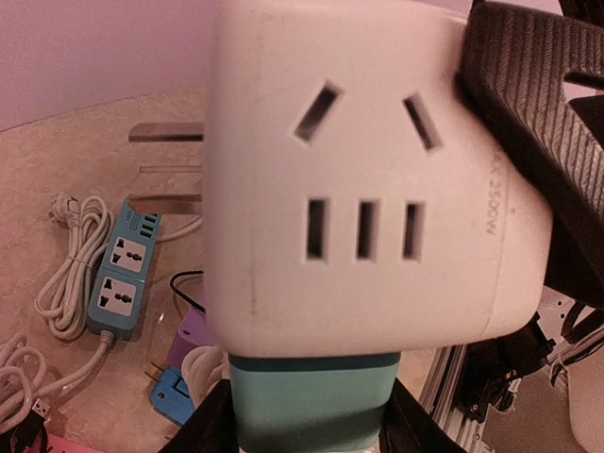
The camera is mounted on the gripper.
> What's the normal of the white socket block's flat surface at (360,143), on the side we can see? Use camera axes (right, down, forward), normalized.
[0.07, 0.17, -0.98]
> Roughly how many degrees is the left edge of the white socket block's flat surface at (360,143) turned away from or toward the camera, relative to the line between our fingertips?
4° toward the camera
